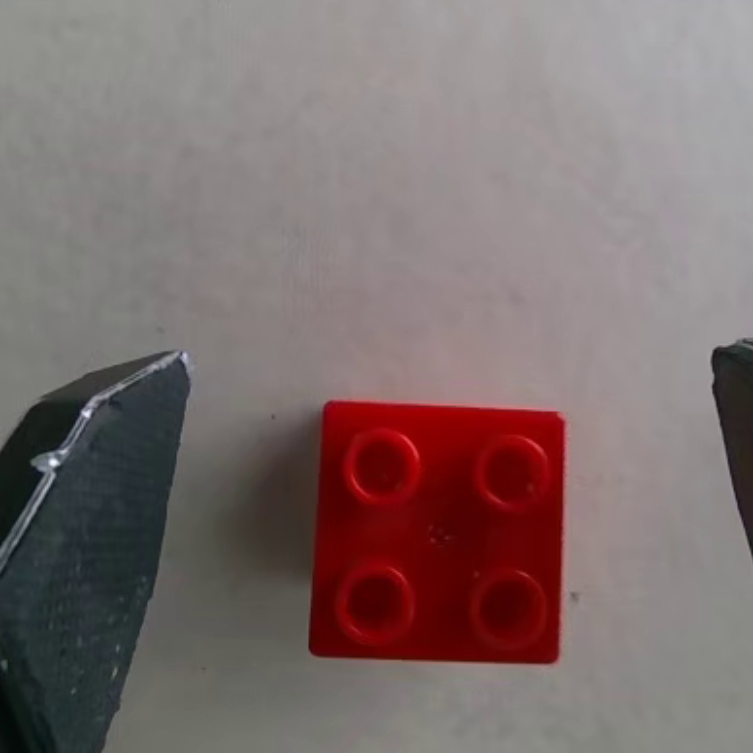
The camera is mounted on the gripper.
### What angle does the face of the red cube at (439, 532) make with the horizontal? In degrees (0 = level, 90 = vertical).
3°

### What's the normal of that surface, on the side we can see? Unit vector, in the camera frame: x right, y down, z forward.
(-0.01, -0.05, -1.00)

